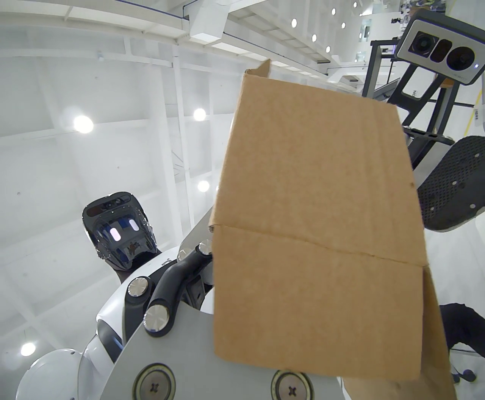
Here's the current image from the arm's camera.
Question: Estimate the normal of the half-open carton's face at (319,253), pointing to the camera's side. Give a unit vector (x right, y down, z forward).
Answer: x=0.06, y=-0.28, z=-0.96

